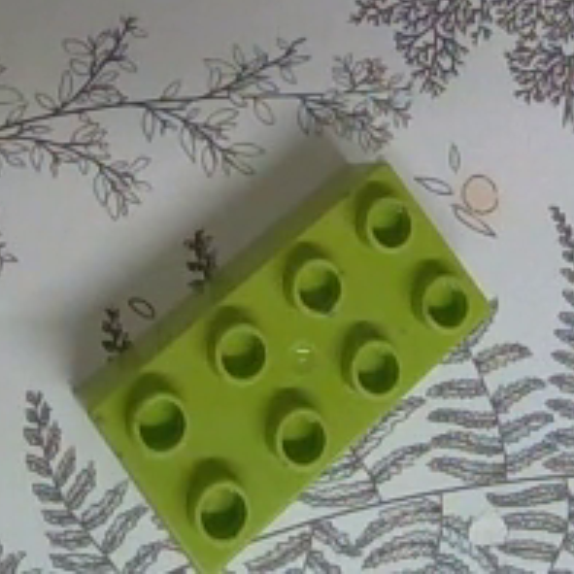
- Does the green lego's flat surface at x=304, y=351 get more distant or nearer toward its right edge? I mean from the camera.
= more distant
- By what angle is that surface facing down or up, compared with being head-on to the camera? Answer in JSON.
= {"direction": "down", "degrees": 4}
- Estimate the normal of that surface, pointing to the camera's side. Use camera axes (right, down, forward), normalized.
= [0.27, 0.02, -0.96]
